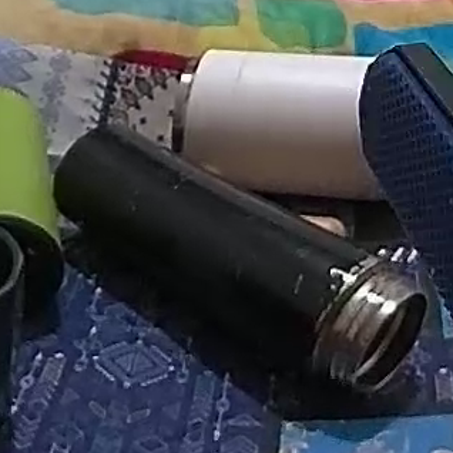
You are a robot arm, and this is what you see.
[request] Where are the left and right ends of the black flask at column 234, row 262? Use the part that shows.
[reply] column 66, row 154 and column 404, row 360
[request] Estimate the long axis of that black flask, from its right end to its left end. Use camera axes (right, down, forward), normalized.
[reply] (-0.71, -0.44, 0.55)
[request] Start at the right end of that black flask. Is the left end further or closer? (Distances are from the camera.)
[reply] further
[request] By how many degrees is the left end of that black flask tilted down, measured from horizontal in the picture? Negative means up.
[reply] -31
